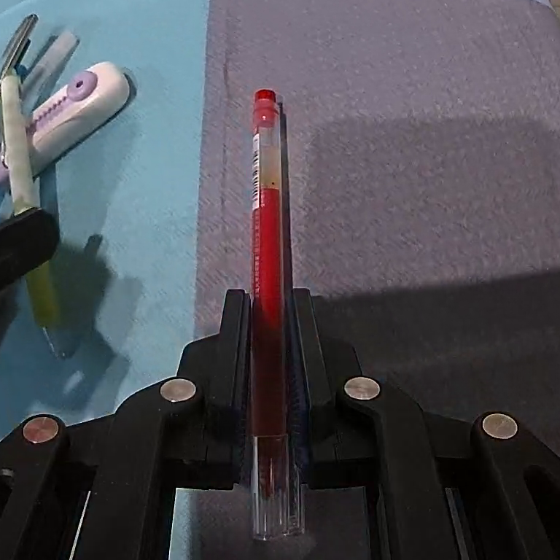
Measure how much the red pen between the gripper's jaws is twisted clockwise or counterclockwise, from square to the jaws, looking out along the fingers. counterclockwise by 1°
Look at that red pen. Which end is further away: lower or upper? upper
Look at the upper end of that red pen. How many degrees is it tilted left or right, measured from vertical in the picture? left by 1°
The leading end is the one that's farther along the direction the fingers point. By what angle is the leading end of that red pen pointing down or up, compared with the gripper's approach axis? up by 48°
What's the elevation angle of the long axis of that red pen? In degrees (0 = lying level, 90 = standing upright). 1°
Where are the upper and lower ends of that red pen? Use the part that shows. column 265, row 89 and column 272, row 539
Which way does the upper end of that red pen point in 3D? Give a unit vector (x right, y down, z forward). [-0.02, -0.97, 0.26]
